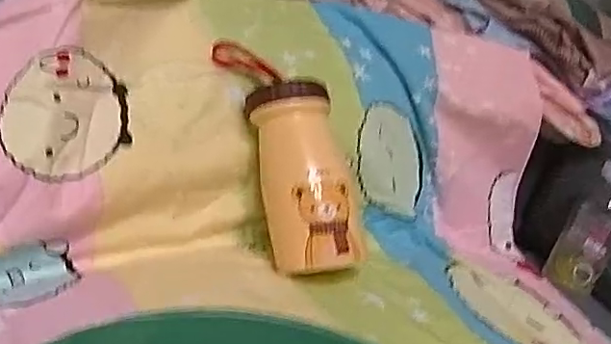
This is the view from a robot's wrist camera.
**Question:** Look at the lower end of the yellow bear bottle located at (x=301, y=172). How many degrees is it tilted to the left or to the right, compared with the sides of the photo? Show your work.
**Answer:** Ends: lower (x=317, y=275); upper (x=280, y=71)
Result: 10 degrees to the right.

